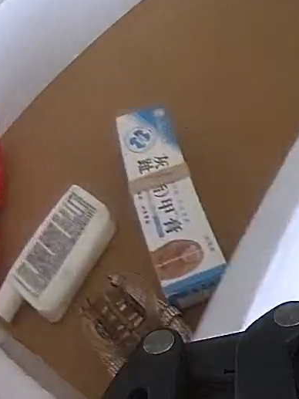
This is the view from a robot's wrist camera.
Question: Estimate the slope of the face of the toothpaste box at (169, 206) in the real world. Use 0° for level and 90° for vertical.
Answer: 6°.

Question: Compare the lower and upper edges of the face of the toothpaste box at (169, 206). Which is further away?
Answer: The upper edge.

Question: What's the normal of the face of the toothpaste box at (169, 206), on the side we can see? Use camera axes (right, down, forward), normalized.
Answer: [-0.21, -0.57, -0.80]

